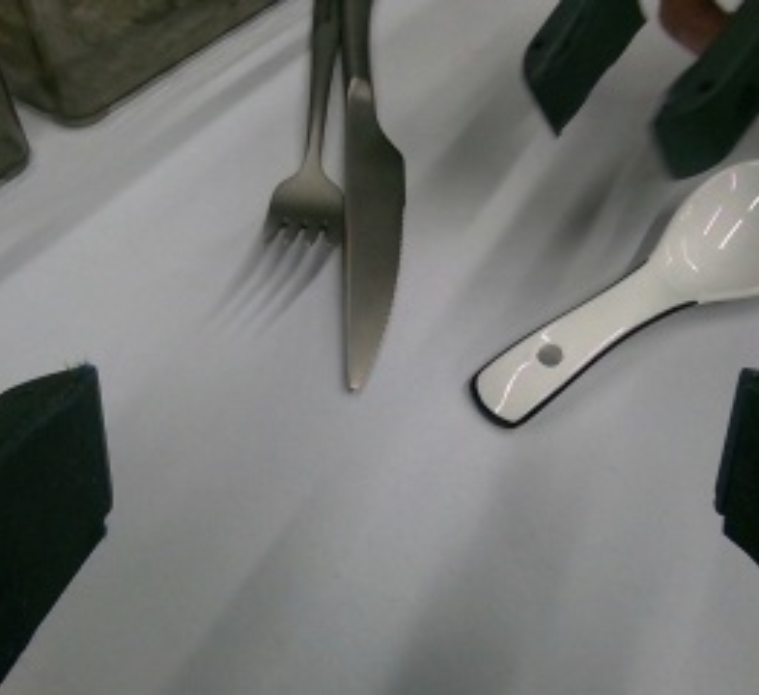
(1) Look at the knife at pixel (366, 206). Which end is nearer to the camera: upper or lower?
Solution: lower
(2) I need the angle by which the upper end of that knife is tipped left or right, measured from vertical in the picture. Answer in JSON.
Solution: {"direction": "left", "degrees": 2}
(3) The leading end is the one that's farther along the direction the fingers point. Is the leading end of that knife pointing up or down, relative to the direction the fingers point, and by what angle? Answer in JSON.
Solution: {"direction": "up", "degrees": 37}
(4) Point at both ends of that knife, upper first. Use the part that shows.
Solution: (359, 1) and (373, 389)
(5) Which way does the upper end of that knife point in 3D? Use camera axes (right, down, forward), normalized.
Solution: (-0.04, -0.82, 0.57)
